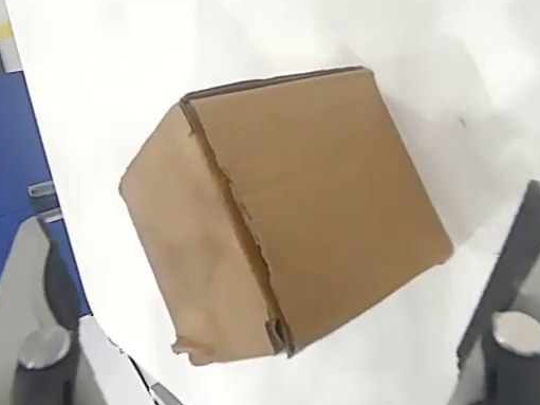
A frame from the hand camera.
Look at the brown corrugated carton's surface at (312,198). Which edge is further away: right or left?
right
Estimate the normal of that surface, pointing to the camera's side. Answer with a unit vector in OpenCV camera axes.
[0.48, -0.25, -0.84]
